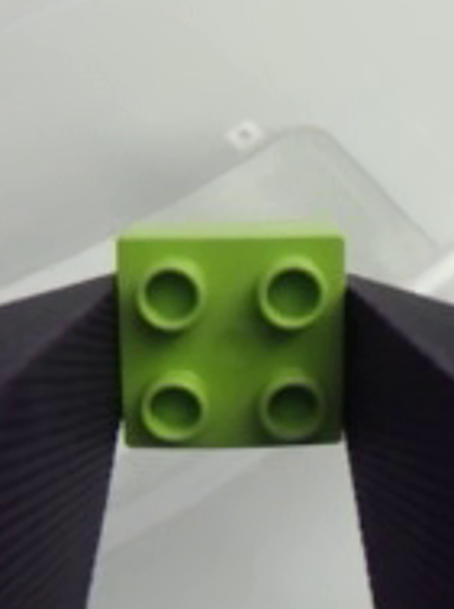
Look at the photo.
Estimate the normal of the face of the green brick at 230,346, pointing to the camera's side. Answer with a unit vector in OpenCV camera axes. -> [0.00, 0.17, -0.99]
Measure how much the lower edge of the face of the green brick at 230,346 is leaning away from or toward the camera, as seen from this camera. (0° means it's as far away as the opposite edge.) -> 13° away from the camera
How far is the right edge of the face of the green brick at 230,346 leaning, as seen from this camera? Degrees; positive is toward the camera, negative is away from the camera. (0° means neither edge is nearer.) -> 0
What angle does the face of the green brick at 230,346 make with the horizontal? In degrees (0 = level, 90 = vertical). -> 36°
